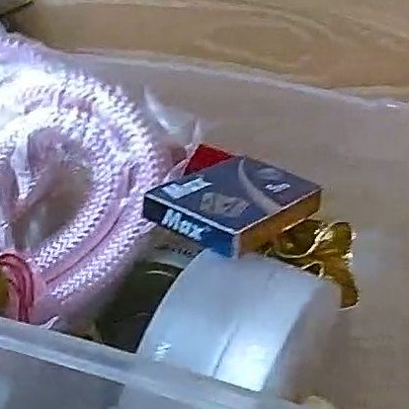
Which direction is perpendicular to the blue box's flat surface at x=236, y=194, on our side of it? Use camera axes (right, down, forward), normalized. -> (0.14, -0.89, -0.43)
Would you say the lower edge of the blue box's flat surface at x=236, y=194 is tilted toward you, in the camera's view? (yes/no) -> yes
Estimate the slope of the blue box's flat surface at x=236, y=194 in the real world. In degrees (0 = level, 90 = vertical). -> 6°
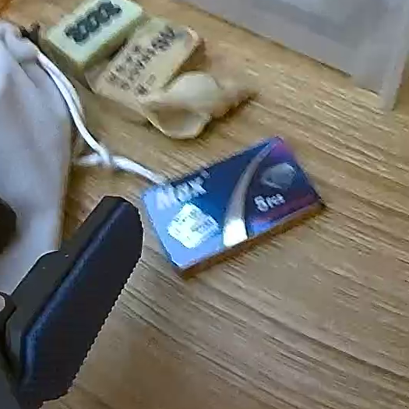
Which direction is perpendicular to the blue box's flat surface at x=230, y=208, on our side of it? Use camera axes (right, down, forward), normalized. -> (-0.10, -0.38, -0.92)
